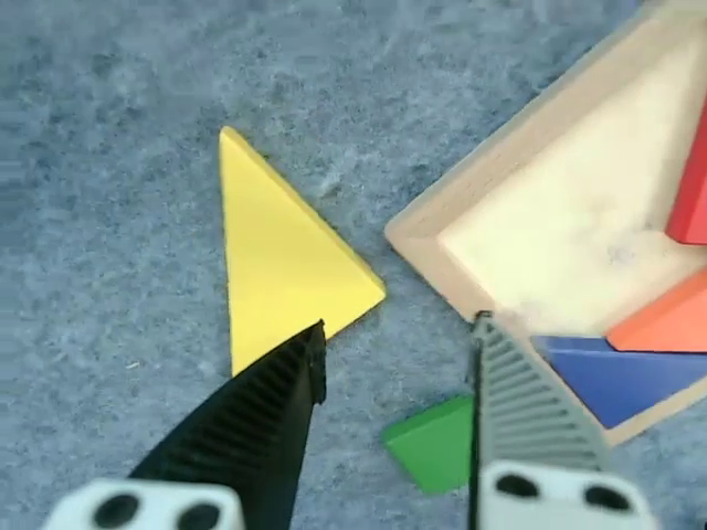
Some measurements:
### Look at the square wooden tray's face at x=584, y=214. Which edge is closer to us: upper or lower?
Upper.

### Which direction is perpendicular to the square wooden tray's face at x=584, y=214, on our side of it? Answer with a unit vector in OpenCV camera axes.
[0.00, 0.48, -0.88]

